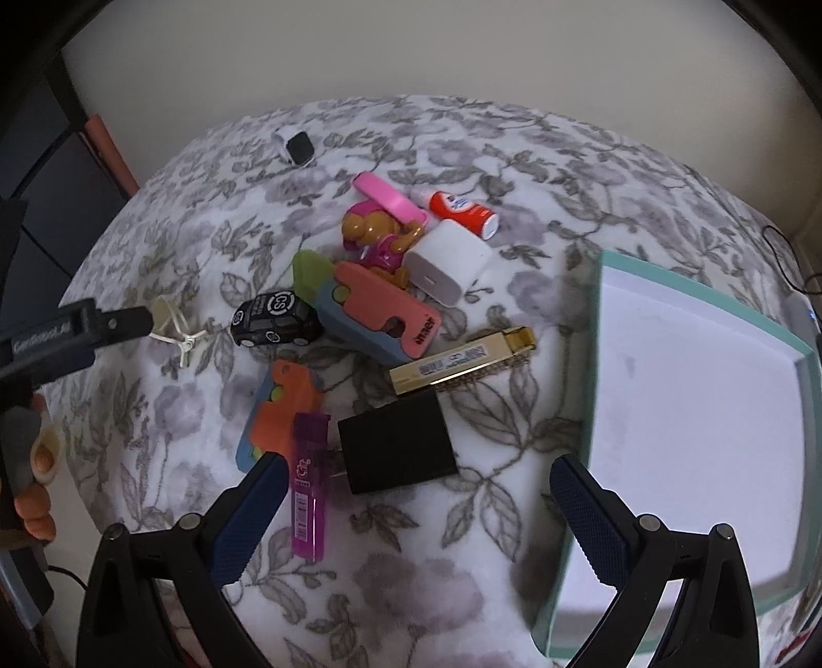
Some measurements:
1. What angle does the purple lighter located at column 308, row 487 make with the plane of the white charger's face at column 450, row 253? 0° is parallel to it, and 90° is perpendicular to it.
9°
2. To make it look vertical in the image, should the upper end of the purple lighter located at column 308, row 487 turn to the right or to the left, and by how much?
Turn it 1° left
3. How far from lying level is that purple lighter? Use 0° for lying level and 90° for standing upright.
13°
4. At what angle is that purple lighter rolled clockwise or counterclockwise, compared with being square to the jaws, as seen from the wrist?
3° CW
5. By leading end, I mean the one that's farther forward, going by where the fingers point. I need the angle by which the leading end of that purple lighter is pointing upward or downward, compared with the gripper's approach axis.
65° up
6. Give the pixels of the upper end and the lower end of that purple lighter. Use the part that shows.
column 312, row 411 and column 309, row 562
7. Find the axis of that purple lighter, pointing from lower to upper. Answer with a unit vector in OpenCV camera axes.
(0.06, -0.96, 0.27)
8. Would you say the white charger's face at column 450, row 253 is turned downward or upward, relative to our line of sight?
Up
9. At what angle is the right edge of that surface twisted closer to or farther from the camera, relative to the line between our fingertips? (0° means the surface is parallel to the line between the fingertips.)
13° farther
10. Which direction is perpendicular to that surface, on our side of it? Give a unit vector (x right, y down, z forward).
(0.21, -0.40, -0.89)
